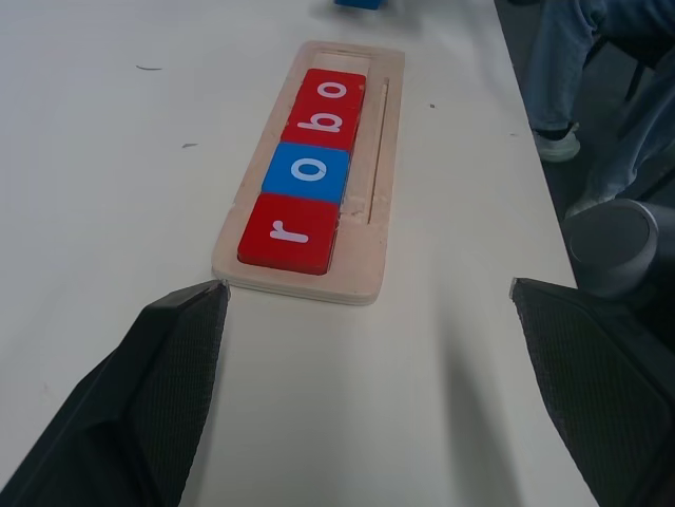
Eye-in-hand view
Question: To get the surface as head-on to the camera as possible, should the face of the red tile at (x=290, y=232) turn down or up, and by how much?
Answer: Turn it 38° down.

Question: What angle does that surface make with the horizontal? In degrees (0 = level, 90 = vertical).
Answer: 1°.

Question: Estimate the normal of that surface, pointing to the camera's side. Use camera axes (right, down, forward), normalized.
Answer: [0.05, -0.58, -0.81]

